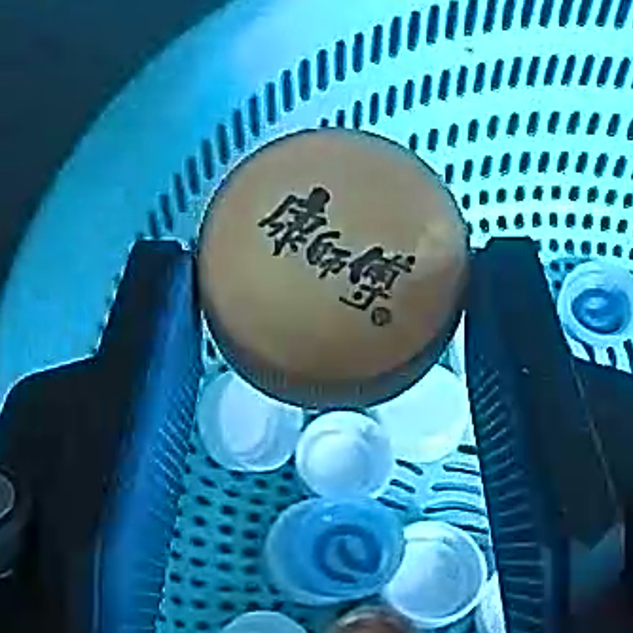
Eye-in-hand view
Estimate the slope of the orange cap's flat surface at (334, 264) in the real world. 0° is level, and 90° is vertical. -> 19°
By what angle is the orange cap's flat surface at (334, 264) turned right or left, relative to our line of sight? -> 0°
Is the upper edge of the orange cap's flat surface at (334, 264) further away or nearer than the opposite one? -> further away
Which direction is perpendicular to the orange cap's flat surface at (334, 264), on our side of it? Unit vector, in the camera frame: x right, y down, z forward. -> (-0.02, -0.25, -0.97)
